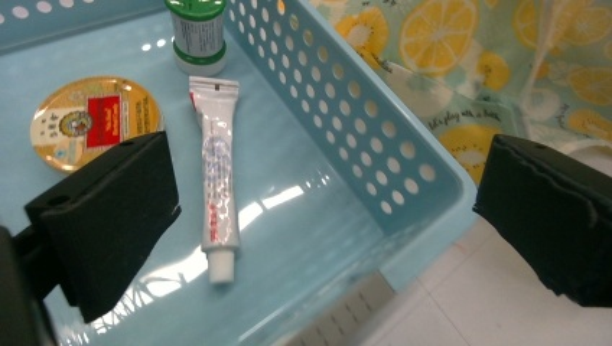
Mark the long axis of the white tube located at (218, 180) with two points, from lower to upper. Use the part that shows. (222, 283) and (215, 78)
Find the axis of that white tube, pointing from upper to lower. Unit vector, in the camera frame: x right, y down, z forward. x=0.15, y=0.89, z=-0.43
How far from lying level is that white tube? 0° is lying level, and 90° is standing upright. 2 degrees
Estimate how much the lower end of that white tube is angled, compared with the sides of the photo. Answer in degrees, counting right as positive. 2
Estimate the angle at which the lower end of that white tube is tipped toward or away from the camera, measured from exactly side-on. toward by 29 degrees
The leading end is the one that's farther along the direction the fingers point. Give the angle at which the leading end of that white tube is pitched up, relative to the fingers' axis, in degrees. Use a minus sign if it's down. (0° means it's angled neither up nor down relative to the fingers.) 46
